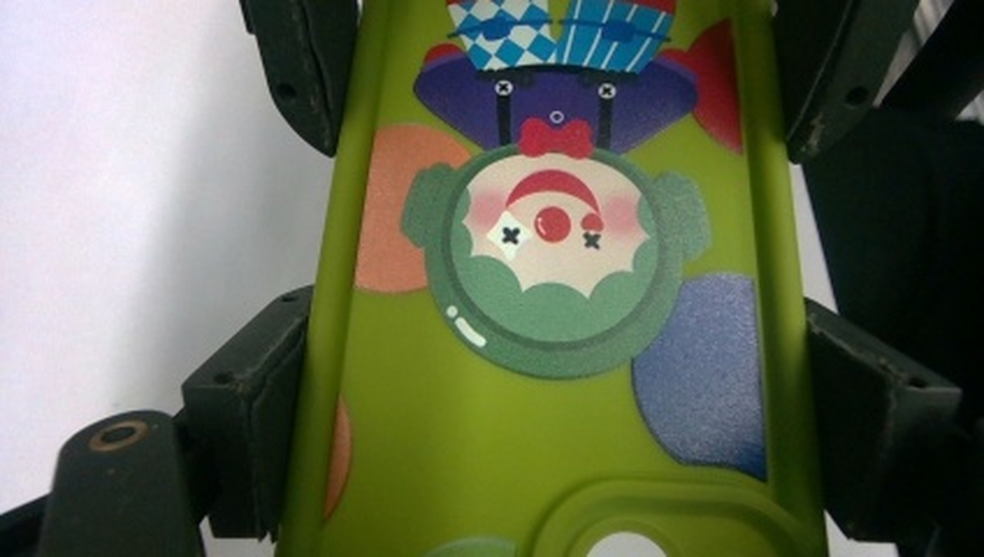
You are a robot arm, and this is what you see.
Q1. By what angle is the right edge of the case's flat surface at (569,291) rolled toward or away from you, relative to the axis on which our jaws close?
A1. 2° toward

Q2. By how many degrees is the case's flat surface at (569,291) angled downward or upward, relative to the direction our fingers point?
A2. 33° up

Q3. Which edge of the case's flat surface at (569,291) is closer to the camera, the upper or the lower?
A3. lower

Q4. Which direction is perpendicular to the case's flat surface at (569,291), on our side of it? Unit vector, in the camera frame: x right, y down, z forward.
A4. x=-0.03, y=-0.26, z=-0.97

